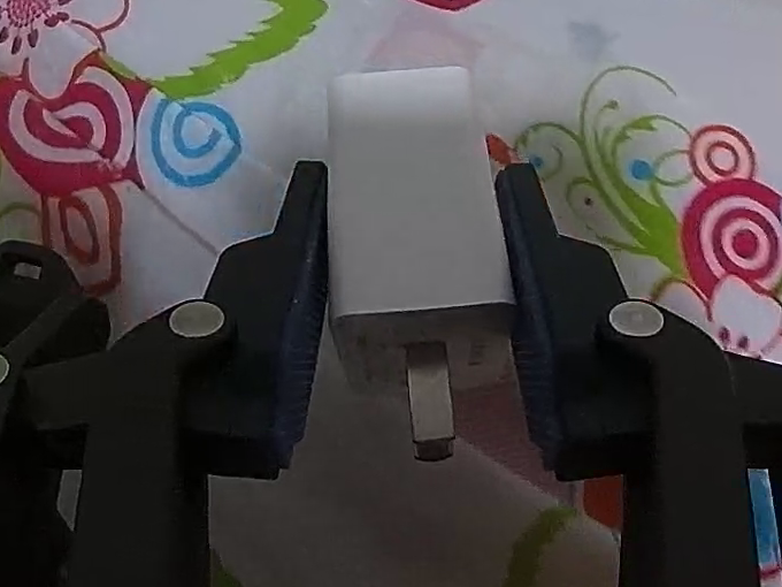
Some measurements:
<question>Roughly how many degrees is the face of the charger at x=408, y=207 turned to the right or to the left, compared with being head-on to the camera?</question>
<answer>5° left.</answer>
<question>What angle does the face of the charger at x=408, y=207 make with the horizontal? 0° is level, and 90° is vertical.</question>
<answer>9°.</answer>
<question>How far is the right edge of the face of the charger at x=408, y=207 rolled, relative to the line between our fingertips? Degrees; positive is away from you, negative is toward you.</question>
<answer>-4</answer>
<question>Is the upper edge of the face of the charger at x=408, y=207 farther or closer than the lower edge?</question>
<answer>Farther.</answer>
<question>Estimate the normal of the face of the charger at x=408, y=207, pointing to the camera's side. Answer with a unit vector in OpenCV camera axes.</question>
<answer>(-0.09, -0.47, -0.88)</answer>
